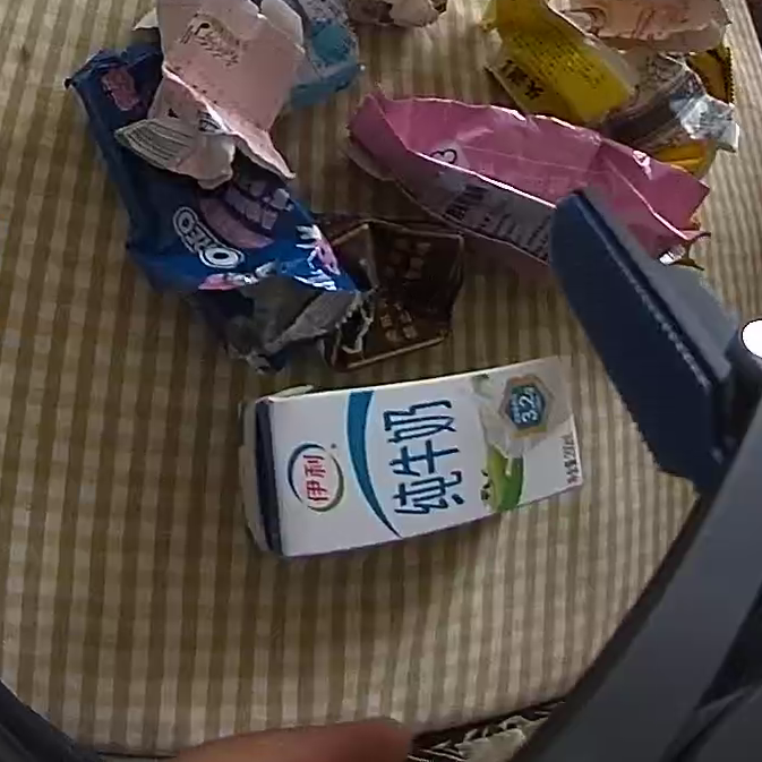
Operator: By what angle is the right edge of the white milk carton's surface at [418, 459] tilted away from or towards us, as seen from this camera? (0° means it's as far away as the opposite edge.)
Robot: 30° away from us
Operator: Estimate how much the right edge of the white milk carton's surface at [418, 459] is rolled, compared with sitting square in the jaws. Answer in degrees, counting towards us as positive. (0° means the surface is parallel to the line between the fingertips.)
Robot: -18
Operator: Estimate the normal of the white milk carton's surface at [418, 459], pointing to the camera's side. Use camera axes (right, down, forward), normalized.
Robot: [0.45, -0.10, -0.89]
